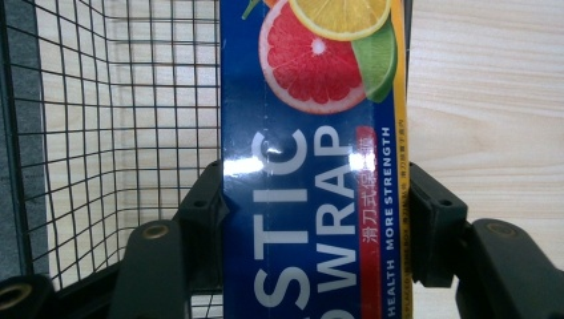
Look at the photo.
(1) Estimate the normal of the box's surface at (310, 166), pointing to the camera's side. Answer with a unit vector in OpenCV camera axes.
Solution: (-0.01, -0.04, -1.00)
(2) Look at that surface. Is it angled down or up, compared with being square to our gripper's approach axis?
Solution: Up.
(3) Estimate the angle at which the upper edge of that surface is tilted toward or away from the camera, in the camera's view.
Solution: 1° away.
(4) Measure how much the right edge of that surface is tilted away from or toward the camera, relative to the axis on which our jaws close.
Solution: 0°.
